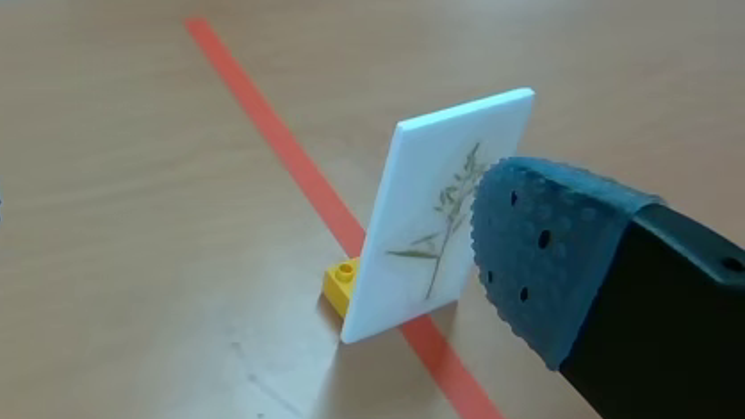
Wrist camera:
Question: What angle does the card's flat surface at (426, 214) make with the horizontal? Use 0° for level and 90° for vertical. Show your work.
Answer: Normal (right, down, forward): (0.58, 0.60, -0.55)
Up: (0.20, -0.69, -0.70)
Result: 85 deg

